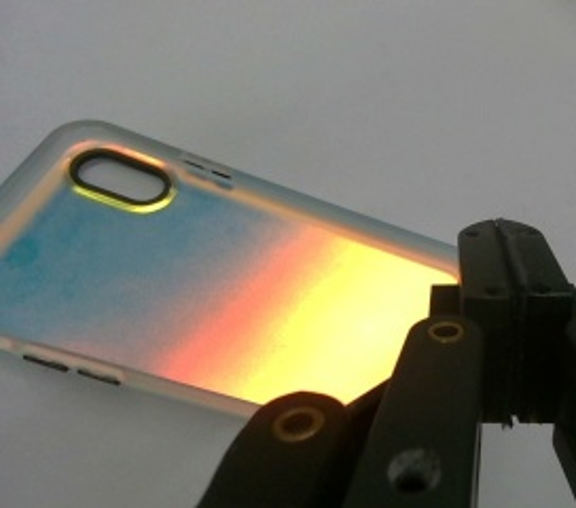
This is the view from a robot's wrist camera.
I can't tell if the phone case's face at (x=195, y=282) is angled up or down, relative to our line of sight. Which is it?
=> Up
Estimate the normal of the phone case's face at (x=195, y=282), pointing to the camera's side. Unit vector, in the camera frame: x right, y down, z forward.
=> (0.00, -0.48, -0.87)
